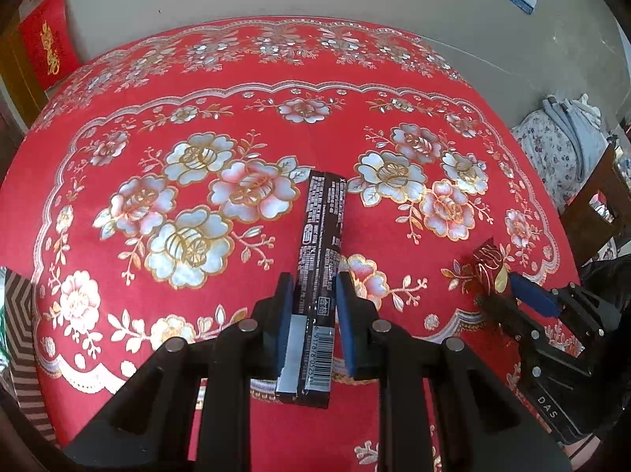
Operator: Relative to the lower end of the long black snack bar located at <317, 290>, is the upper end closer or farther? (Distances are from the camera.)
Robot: Farther.
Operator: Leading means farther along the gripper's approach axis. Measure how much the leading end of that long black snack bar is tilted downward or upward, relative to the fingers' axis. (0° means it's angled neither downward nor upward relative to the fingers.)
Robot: 40° up.
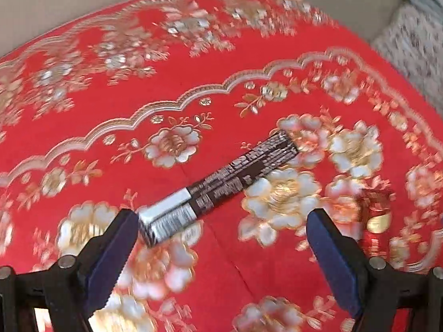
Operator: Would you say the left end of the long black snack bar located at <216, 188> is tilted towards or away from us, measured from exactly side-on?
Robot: Towards.
